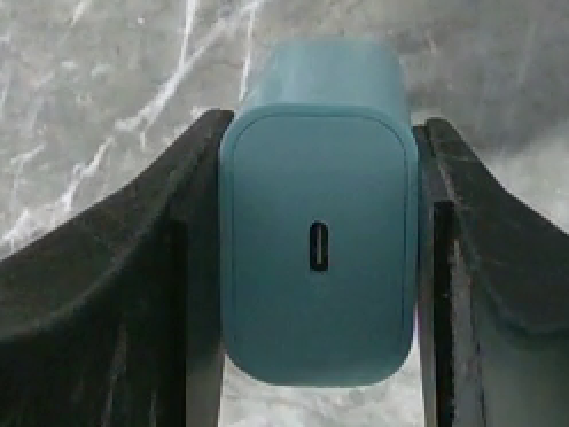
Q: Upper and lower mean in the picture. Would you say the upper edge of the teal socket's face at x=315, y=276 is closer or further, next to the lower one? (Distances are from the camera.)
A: Closer
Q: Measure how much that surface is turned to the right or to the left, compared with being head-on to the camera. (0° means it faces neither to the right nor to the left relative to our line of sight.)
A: 3° left
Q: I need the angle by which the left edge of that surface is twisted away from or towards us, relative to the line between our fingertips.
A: 0°
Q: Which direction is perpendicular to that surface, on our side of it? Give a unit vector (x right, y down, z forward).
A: [-0.08, 0.38, -0.92]
